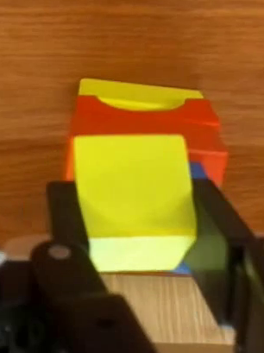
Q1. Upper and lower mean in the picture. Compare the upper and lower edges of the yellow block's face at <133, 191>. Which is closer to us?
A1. Lower.

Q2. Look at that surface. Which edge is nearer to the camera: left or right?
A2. Left.

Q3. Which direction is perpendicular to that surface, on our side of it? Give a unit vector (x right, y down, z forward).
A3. x=0.12, y=-0.58, z=-0.80

